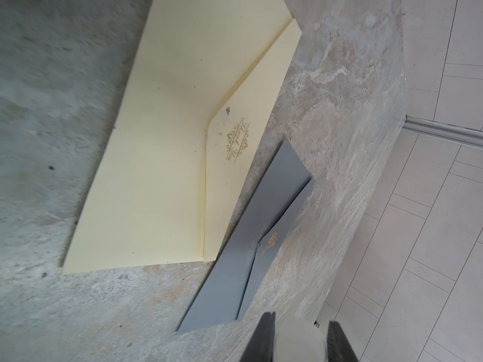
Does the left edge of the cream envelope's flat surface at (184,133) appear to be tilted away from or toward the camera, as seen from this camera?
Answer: toward the camera
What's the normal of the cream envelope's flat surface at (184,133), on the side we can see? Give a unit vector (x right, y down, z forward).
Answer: [0.63, 0.33, -0.71]
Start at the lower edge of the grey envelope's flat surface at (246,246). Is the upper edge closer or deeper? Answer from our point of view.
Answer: closer
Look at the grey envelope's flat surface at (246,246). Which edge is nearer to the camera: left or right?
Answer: the left edge
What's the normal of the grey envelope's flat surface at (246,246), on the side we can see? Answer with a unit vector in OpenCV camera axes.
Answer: [0.64, 0.33, -0.69]
